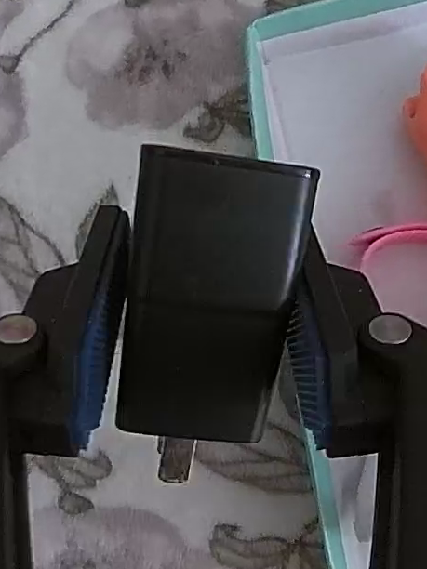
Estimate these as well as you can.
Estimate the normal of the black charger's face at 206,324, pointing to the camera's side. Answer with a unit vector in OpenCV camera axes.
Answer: x=-0.02, y=0.32, z=-0.95
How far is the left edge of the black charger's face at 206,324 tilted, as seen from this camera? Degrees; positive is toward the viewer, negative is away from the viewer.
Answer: -2
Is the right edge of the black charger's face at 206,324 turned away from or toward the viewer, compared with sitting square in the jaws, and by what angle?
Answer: 3 degrees toward
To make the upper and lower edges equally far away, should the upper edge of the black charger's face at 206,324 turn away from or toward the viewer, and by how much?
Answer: turn it 23 degrees away from the viewer
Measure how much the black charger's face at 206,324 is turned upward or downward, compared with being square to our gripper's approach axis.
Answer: 17 degrees up
